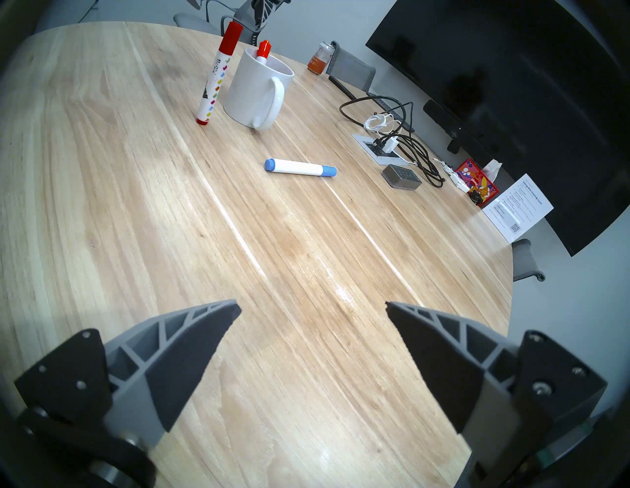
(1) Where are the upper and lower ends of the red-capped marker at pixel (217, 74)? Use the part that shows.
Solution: (237, 22) and (200, 124)
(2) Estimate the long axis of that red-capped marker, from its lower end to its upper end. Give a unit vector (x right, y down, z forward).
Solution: (0.51, -0.62, -0.60)
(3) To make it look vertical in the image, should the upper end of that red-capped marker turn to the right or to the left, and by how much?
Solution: turn it 20 degrees to the left
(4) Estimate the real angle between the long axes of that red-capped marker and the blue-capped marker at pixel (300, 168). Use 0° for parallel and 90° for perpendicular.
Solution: 88 degrees
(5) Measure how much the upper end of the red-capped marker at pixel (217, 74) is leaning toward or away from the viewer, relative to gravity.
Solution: 5 degrees away from the viewer
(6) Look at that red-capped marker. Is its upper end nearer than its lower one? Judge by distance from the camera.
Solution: yep
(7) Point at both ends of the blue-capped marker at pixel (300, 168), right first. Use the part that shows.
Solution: (336, 172) and (264, 164)
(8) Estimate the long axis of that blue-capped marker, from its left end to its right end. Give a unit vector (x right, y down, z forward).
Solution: (0.72, -0.12, 0.68)
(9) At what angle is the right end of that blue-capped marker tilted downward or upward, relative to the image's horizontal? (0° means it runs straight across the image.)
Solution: 7 degrees downward
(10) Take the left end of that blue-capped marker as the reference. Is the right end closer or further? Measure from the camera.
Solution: further
